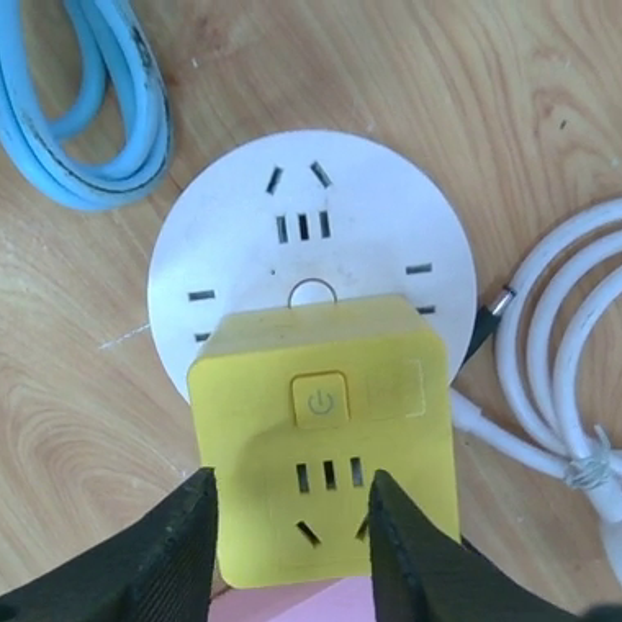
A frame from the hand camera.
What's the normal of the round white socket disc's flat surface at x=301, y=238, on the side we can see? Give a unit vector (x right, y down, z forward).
x=0.01, y=0.14, z=-0.99
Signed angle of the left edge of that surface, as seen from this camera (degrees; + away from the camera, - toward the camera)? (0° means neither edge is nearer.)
0
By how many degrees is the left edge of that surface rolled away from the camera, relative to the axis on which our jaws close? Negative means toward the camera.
-1
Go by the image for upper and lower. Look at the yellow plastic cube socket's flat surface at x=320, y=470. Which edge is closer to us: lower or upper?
upper
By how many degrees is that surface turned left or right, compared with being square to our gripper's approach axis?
2° right
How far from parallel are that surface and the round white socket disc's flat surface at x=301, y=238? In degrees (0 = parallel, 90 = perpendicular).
1°
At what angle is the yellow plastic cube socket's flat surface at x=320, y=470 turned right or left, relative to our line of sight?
1° right
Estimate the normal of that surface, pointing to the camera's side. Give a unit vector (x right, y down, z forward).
x=0.01, y=0.16, z=-0.99
